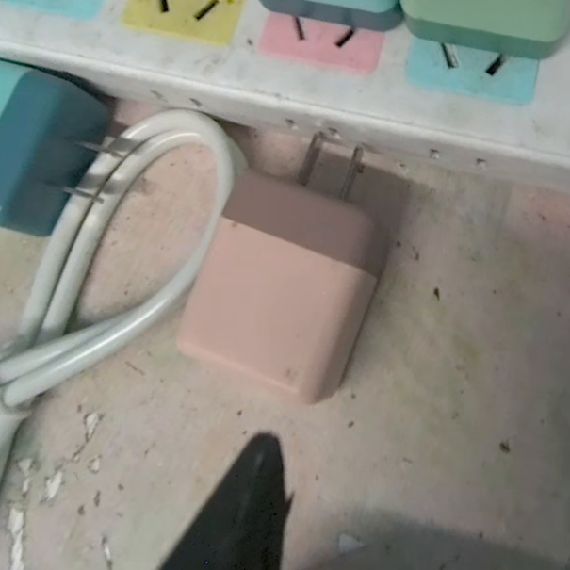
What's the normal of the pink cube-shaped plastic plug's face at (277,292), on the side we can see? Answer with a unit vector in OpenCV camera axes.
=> x=-0.29, y=-0.06, z=-0.95
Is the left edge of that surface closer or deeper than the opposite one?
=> Deeper
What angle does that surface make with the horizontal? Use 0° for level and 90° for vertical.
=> 3°
